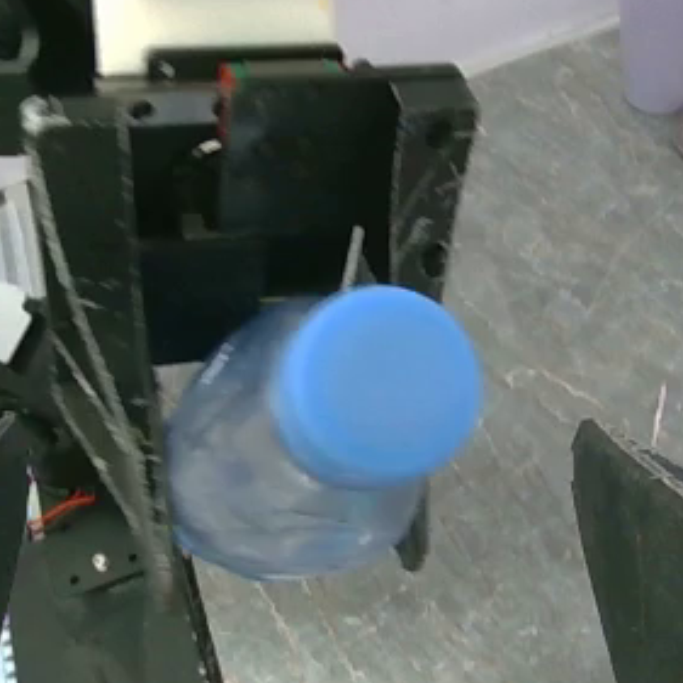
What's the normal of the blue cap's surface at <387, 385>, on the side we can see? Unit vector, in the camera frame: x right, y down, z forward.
(0.19, -0.16, -0.97)
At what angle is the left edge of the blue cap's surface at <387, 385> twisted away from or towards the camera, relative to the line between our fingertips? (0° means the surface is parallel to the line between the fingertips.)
9° towards
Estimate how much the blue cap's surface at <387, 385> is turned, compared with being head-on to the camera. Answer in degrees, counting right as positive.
14
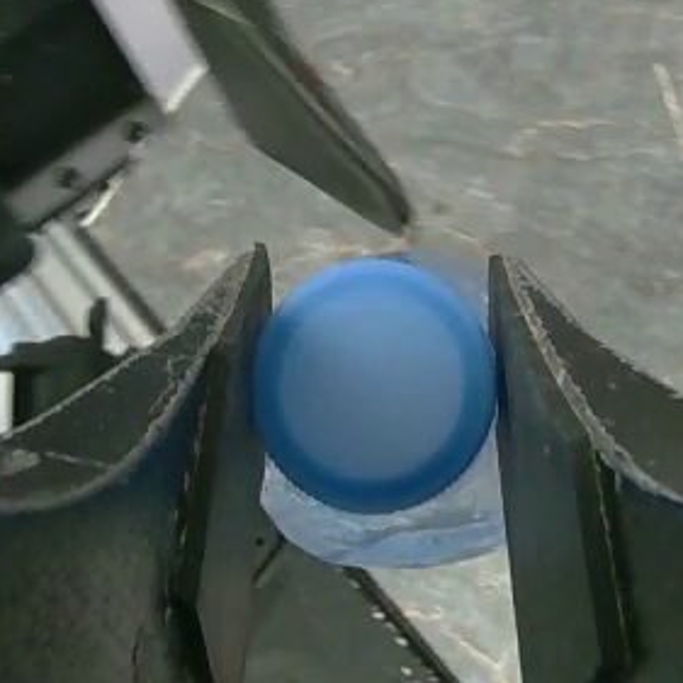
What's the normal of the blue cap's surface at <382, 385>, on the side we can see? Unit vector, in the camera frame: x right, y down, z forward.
(-0.09, -0.16, -0.98)
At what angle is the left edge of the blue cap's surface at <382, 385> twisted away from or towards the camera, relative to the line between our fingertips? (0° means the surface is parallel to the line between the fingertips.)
2° away
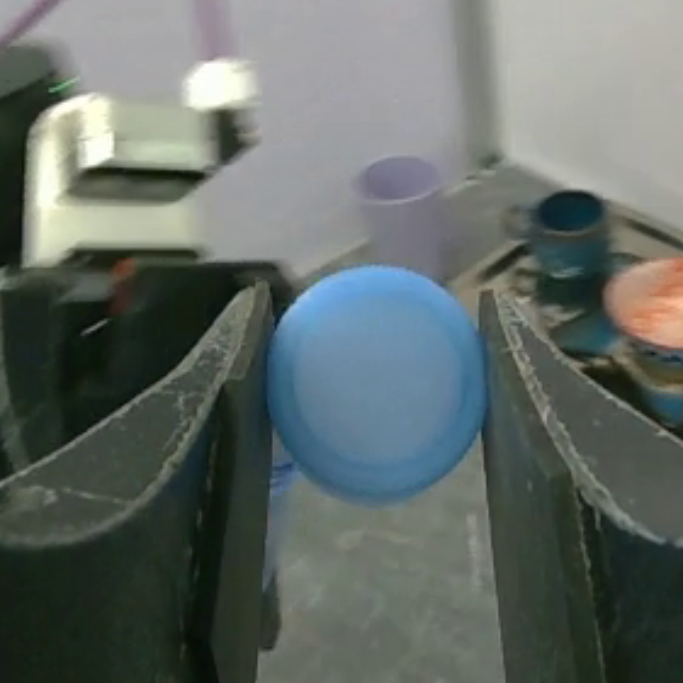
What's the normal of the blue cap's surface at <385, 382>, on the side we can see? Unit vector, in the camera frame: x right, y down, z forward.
(0.04, -0.21, -0.98)
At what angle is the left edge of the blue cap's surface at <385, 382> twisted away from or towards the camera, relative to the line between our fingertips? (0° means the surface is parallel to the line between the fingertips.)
5° towards
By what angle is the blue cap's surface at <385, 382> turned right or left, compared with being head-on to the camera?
5° right
